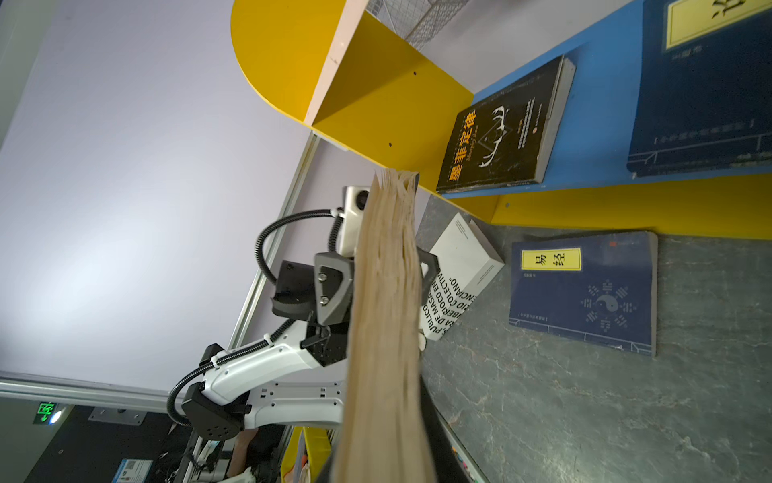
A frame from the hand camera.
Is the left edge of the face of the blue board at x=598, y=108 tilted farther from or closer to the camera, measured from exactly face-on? farther
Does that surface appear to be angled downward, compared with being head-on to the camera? no
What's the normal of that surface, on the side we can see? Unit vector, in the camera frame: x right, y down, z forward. (-0.87, -0.32, -0.38)
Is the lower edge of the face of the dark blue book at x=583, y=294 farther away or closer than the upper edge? closer
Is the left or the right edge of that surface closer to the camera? right
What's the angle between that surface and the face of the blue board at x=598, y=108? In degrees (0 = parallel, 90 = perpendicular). 4 degrees
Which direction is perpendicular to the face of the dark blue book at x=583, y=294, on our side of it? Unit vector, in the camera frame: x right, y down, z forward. (-0.87, -0.27, -0.42)
